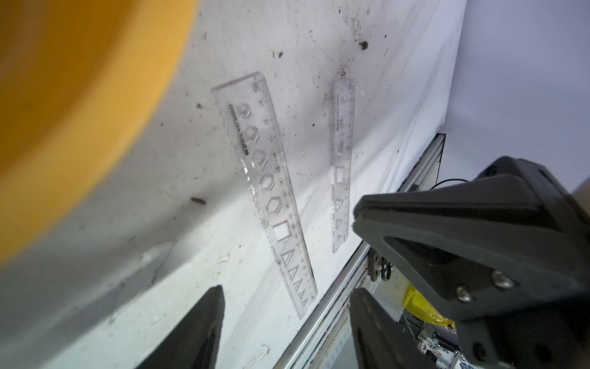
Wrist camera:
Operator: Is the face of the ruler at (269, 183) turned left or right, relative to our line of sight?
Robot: right
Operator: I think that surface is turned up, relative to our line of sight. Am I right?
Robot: no
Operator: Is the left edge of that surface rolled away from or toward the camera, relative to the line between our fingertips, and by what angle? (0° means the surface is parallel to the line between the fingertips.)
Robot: toward by 45 degrees
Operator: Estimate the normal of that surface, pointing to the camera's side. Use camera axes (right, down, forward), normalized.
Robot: (0.72, 0.26, -0.64)
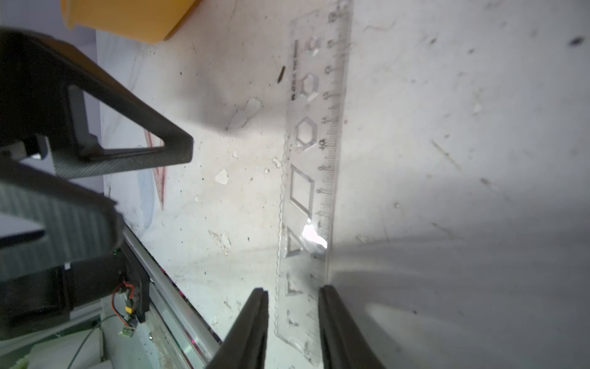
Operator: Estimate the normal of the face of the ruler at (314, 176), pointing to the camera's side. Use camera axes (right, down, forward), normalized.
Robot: (-0.63, 0.08, -0.78)
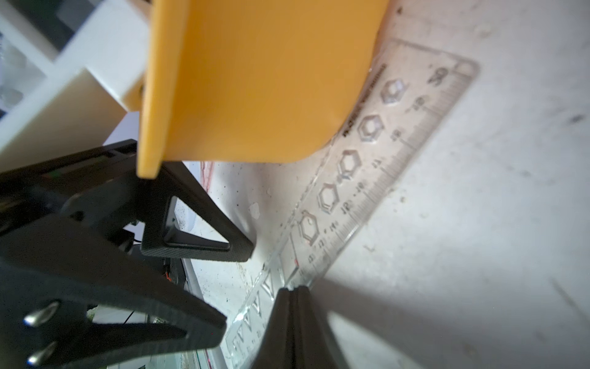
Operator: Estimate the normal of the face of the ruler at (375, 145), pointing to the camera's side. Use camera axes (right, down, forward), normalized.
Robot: (-0.81, -0.03, -0.59)
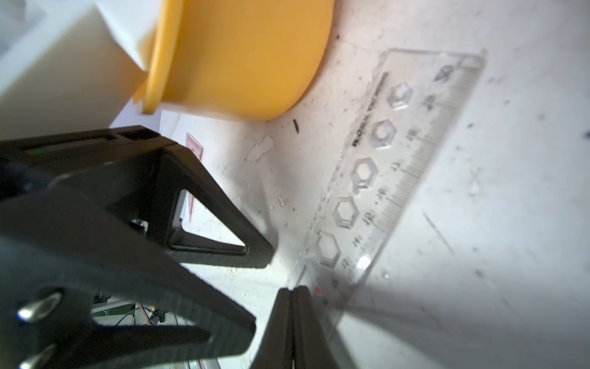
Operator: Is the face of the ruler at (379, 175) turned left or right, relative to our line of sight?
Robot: left
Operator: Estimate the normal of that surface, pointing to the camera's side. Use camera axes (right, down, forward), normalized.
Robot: (-0.76, -0.04, -0.65)
